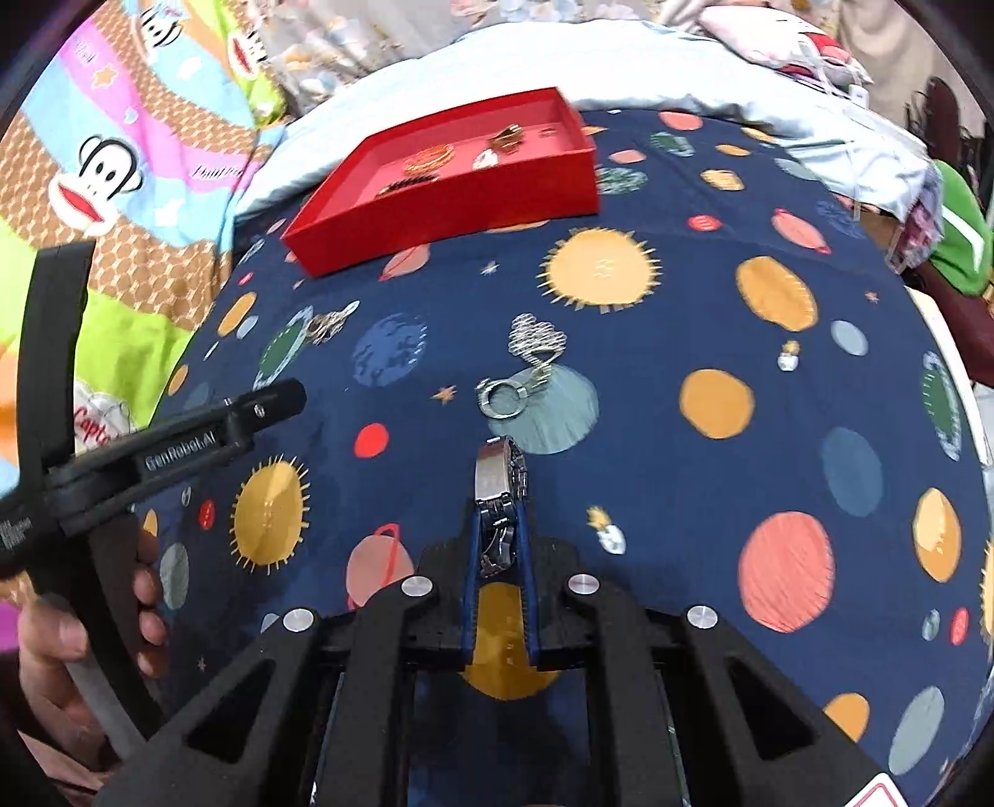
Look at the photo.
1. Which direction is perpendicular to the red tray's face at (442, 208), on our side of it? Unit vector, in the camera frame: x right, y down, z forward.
x=-0.02, y=0.87, z=-0.49
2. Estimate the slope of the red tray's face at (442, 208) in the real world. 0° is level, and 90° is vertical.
89°
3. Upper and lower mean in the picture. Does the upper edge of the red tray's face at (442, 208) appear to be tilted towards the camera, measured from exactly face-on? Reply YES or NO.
YES
